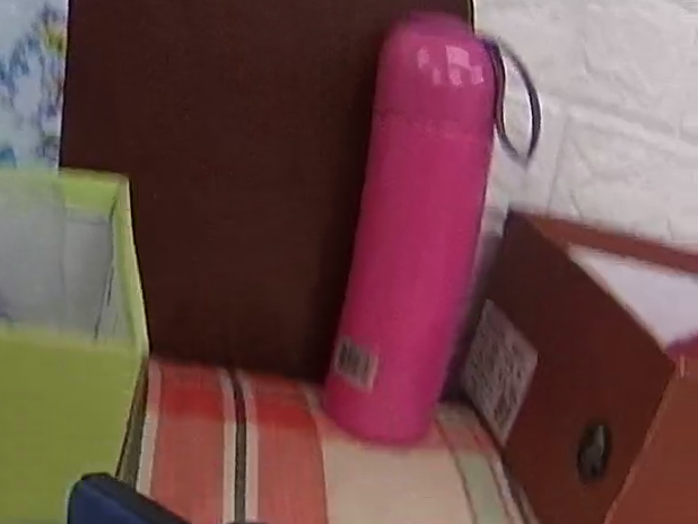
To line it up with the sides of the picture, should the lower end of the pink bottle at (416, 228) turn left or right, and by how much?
turn it right by 9 degrees
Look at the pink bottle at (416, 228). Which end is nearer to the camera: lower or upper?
the upper end
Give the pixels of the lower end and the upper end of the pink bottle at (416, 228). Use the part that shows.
(370, 440) and (436, 13)
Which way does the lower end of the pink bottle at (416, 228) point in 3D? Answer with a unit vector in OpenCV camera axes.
x=-0.17, y=0.95, z=0.25
